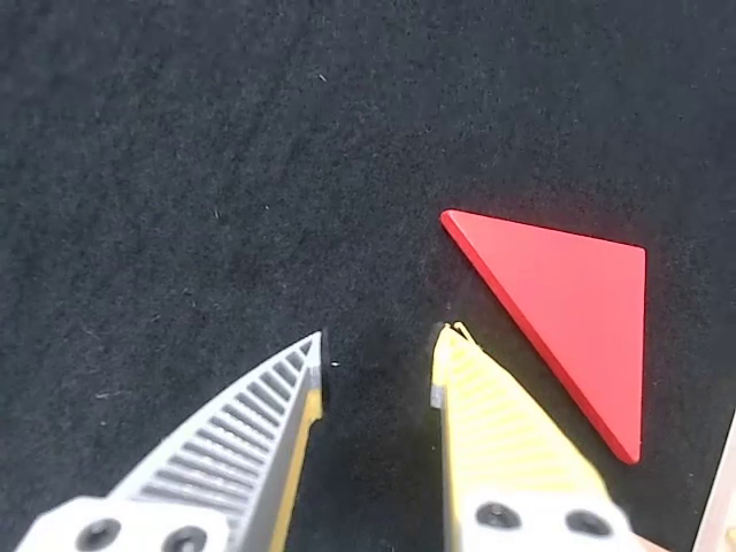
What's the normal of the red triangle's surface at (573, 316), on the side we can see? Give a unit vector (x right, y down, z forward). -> (0.18, -0.20, -0.96)
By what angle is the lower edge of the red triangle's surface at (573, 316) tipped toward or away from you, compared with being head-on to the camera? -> 9 degrees toward
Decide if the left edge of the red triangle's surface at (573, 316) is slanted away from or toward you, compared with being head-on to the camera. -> Toward
